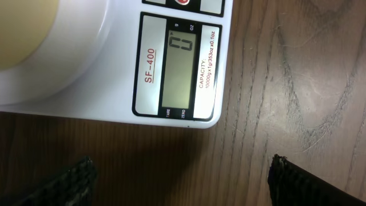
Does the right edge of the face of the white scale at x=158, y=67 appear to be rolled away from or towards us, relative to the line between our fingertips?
Away
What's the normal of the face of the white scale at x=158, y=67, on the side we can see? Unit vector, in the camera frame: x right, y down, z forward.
(0.15, 0.06, -0.99)
